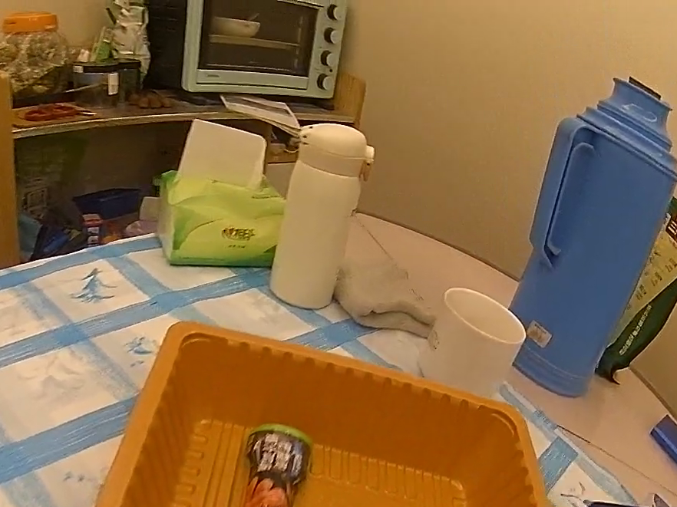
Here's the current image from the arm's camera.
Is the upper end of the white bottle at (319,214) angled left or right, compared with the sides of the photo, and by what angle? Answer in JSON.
{"direction": "right", "degrees": 14}
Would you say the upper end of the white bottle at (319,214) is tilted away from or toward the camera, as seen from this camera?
Toward.
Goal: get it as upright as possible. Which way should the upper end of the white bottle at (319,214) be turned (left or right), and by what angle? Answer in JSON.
{"turn": "left", "degrees": 1}
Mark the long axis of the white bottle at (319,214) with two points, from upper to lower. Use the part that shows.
(341,124) and (295,305)
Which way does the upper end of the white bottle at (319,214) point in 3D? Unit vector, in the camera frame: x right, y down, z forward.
(0.28, -0.89, -0.37)
